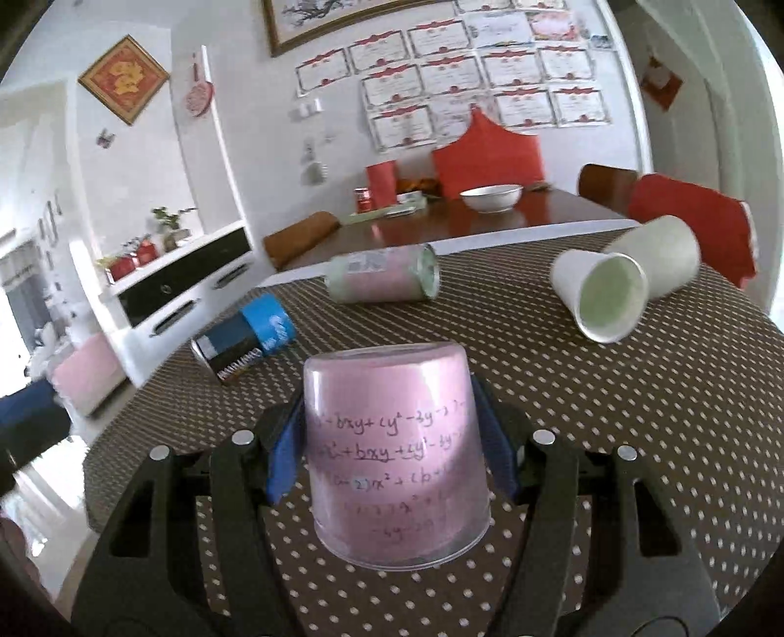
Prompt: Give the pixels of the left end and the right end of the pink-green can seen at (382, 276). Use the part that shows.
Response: (324, 283) and (440, 271)

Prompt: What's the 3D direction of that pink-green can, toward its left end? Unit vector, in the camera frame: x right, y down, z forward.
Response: [-0.92, 0.04, 0.39]

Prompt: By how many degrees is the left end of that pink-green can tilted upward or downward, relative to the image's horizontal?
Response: Down by 6 deg.

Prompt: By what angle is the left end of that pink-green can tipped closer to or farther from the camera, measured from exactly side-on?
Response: Farther by 25 deg.

